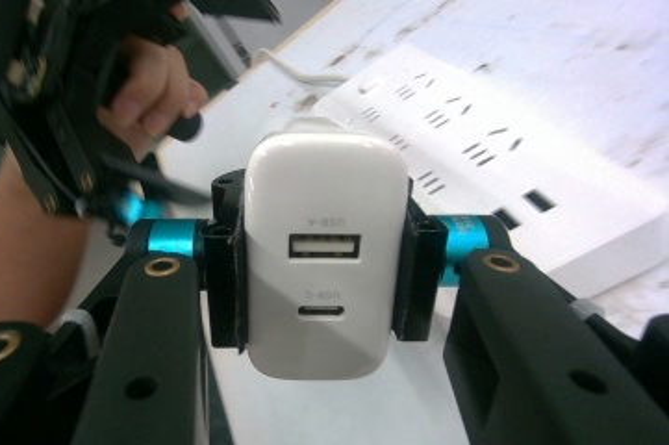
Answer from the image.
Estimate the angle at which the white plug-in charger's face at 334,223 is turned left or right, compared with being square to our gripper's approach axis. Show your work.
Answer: Normal (right, down, forward): [0.11, 0.27, -0.96]
Fingers: [-0.14, -0.31, 0.94]
Result: 2° left
